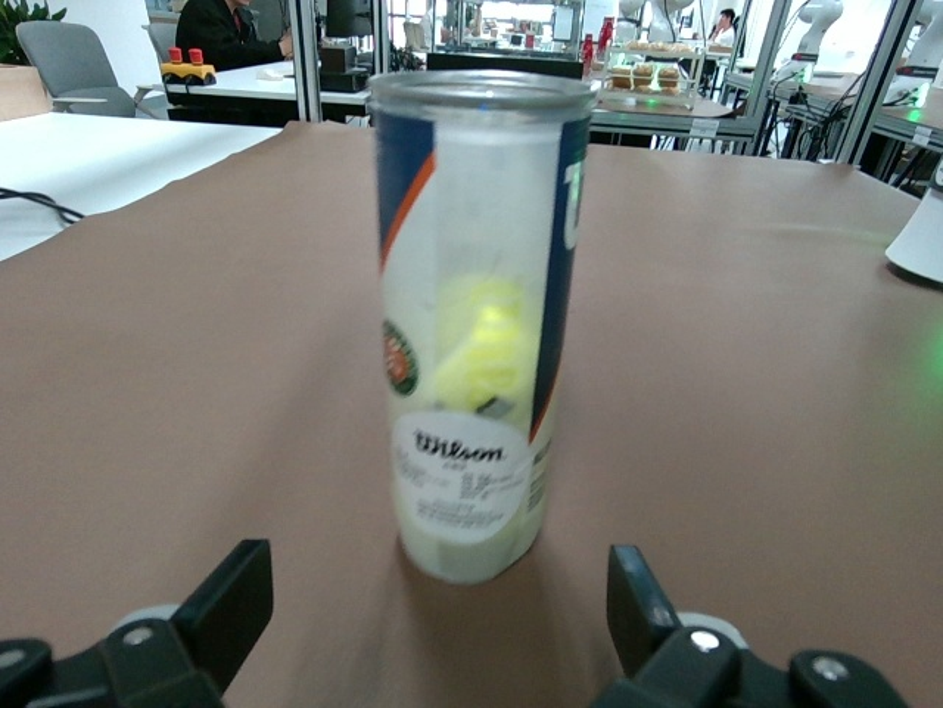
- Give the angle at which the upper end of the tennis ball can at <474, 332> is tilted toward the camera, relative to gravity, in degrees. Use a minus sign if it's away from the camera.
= 2
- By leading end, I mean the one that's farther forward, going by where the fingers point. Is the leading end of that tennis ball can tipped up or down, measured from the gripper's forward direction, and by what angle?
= 62 degrees down
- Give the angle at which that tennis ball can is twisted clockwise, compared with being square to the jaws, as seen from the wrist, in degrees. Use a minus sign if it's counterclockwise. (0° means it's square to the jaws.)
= 3
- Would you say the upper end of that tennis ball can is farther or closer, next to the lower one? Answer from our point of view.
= closer
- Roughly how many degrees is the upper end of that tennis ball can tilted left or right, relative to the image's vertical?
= 2 degrees right
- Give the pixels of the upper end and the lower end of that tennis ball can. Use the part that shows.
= <482, 70> and <465, 583>
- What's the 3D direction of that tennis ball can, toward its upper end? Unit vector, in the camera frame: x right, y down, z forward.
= [0.03, -0.84, -0.54]
